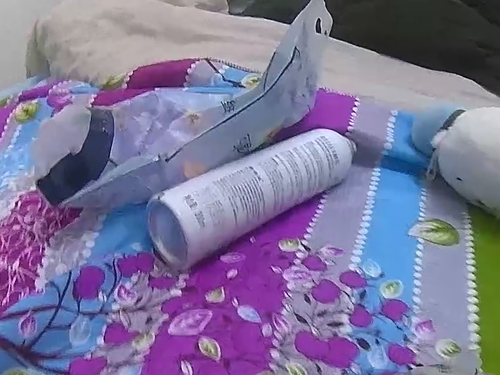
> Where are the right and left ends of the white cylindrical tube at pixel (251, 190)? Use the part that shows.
(354, 145) and (152, 242)
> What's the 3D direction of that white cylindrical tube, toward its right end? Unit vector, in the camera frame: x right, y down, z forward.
x=0.72, y=-0.32, z=0.61
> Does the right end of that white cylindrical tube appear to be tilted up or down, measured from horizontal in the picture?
Up.
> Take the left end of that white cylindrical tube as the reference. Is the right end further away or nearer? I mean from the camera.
Further away.
